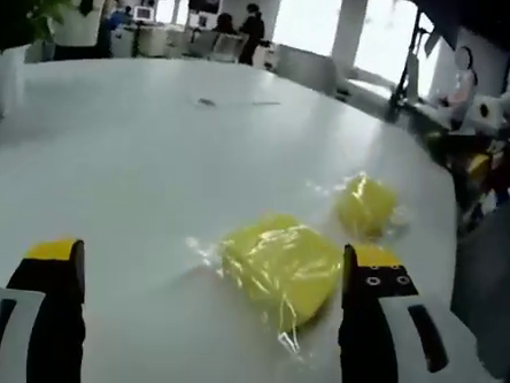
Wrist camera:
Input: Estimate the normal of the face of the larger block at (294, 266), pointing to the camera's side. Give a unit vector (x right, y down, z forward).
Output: x=0.25, y=-0.75, z=-0.61
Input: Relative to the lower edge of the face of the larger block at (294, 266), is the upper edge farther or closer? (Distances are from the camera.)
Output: farther
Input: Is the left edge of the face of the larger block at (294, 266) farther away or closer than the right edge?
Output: closer
